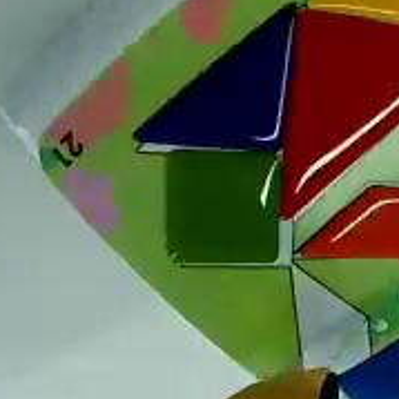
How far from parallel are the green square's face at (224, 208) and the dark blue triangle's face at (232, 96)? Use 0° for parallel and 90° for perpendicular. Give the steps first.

Normal (right, down, forward): x=0.01, y=0.19, z=-0.98
Other normal: x=0.02, y=0.19, z=-0.98
Result: 1 degree.

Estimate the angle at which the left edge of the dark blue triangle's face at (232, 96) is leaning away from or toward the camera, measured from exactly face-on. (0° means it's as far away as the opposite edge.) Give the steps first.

Normal (right, down, forward): x=0.02, y=0.19, z=-0.98
Result: Toward the camera by 5 degrees.

